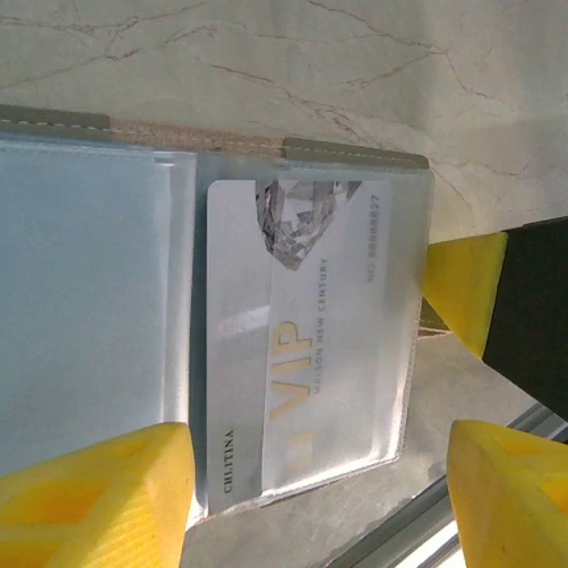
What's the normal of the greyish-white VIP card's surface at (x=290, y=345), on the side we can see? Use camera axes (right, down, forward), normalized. x=0.50, y=0.24, z=-0.83
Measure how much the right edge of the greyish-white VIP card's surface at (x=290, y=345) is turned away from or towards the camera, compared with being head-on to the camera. away by 33 degrees
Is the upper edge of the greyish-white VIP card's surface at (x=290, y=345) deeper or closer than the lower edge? closer
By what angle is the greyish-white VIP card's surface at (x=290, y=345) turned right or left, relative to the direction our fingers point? right by 34 degrees
